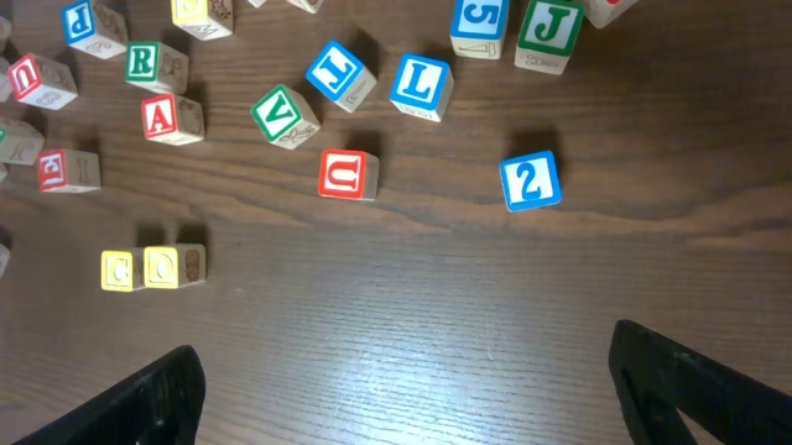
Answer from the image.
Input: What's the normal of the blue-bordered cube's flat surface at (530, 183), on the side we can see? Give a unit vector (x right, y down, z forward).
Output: [-0.27, 0.02, -0.96]
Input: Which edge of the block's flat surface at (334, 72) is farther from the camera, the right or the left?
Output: Left
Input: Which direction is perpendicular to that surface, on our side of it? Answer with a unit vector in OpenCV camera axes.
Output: [-0.24, 0.01, -0.97]
